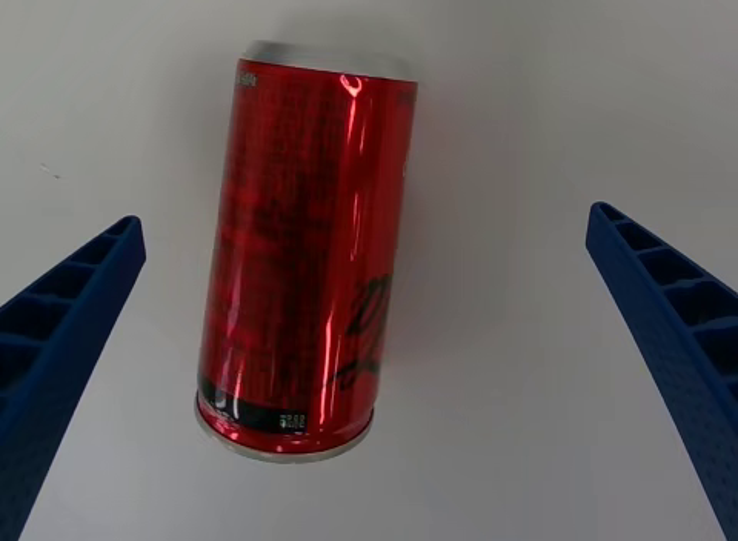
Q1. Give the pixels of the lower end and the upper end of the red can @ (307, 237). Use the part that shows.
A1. (281, 461) and (329, 49)

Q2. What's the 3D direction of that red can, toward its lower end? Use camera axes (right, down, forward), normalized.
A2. x=-0.12, y=0.95, z=0.31

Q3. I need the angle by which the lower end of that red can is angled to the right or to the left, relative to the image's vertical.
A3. 7 degrees to the left

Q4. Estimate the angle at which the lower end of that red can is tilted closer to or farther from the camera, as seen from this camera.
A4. 17 degrees farther from the camera

